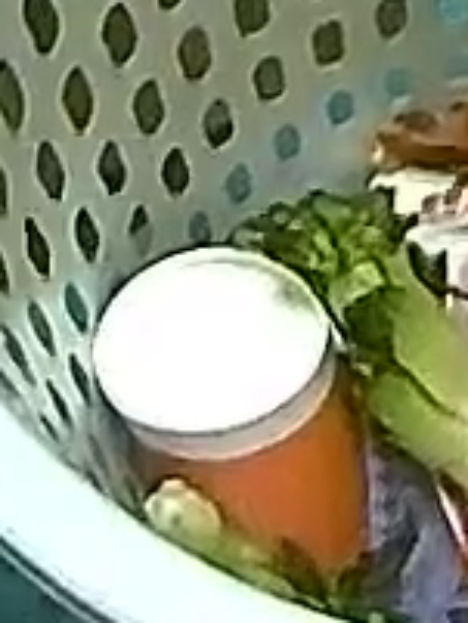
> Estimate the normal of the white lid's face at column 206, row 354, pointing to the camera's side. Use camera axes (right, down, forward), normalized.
[-0.21, -0.45, -0.87]
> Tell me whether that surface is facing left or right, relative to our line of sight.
left
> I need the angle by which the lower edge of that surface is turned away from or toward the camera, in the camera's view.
26 degrees toward
